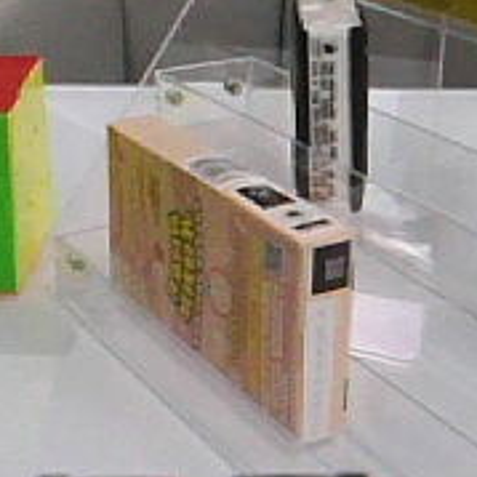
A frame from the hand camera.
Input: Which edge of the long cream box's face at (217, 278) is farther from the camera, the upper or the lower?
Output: Lower
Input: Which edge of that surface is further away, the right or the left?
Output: Left
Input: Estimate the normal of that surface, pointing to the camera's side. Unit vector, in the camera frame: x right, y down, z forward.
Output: x=-0.85, y=0.19, z=-0.49
